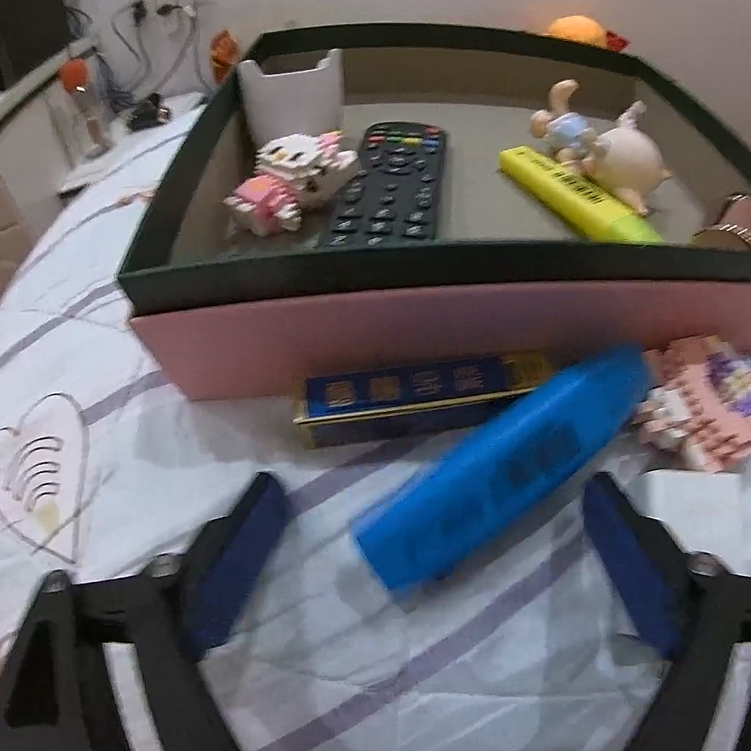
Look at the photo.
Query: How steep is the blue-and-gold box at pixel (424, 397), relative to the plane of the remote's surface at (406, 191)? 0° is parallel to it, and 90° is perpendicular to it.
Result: 2 deg
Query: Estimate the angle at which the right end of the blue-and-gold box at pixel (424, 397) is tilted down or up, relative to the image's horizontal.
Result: 11 deg up
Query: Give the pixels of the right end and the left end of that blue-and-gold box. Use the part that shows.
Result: (553, 371) and (294, 421)
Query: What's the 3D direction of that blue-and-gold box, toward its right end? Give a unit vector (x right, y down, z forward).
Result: [0.98, -0.18, 0.06]
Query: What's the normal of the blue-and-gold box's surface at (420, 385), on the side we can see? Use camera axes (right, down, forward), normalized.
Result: [-0.01, -0.53, -0.85]
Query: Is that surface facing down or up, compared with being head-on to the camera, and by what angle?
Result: 31 deg up
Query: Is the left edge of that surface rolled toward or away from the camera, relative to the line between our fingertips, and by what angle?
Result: 4 deg toward the camera
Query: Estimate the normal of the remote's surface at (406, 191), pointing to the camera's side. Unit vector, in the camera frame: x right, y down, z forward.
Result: [-0.02, -0.54, -0.84]
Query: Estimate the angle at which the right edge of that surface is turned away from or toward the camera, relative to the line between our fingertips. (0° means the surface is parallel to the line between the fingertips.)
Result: 4 deg away from the camera
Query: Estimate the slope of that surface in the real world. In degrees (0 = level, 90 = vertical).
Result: 3 deg
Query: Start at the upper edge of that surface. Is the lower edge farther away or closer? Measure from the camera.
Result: closer
